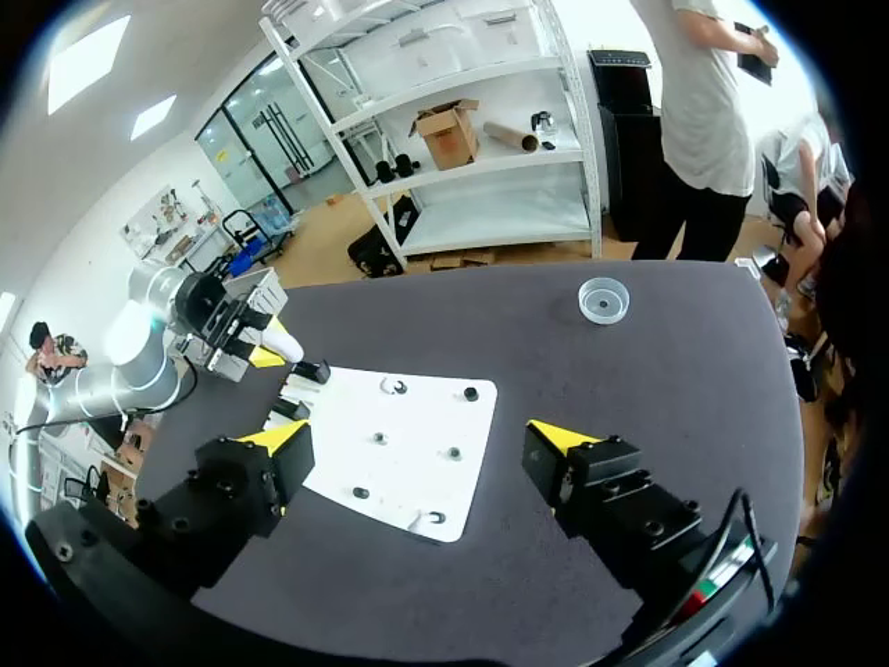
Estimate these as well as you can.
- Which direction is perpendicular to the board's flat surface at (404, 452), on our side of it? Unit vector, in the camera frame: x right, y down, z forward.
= (-0.31, -0.60, -0.74)
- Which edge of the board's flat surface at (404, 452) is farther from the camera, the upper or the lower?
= the upper edge
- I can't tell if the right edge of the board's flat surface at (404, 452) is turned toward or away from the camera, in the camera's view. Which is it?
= toward the camera
